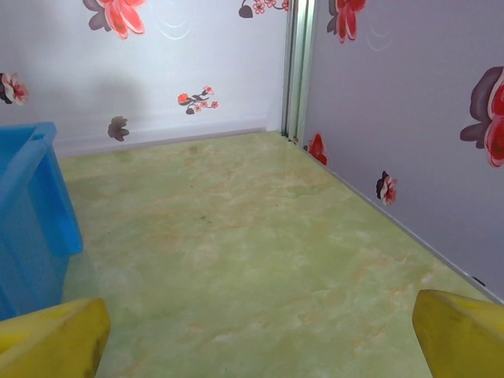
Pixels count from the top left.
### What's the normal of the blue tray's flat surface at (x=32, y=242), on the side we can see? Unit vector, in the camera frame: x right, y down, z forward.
x=0.94, y=-0.09, z=0.34

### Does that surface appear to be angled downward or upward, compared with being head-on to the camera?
Up.

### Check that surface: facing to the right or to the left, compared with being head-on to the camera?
Right.

